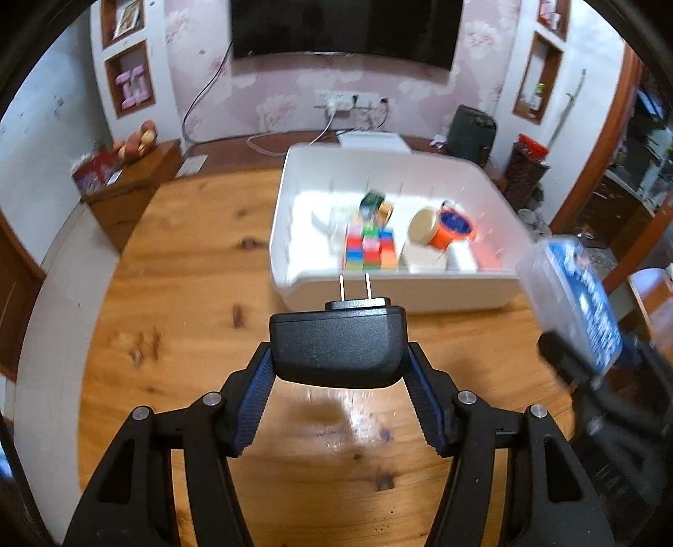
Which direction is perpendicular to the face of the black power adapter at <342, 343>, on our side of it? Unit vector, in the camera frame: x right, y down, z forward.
x=-0.08, y=-0.31, z=-0.95
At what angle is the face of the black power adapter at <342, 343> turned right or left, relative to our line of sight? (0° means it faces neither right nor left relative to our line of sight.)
left by 3°
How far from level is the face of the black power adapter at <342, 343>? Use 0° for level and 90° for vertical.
21°
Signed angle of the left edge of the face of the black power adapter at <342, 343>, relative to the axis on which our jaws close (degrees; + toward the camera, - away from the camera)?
-5
